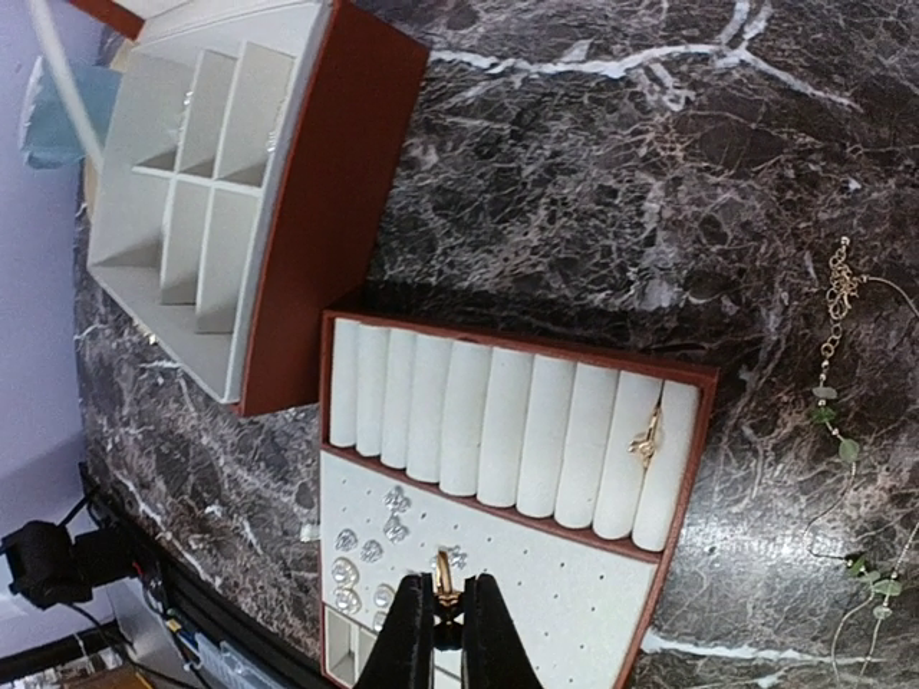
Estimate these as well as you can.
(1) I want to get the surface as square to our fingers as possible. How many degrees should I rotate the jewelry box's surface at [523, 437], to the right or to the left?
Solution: turn it 34° to the right
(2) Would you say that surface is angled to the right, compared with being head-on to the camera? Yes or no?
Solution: no
